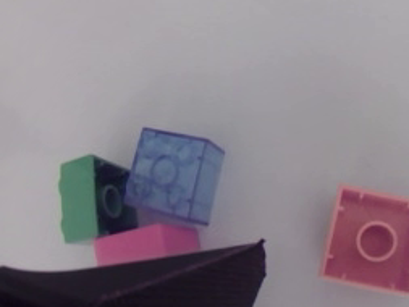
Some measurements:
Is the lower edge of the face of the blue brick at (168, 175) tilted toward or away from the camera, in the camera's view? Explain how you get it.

Normal (right, down, forward): x=-0.36, y=-0.25, z=-0.90
Result: toward the camera

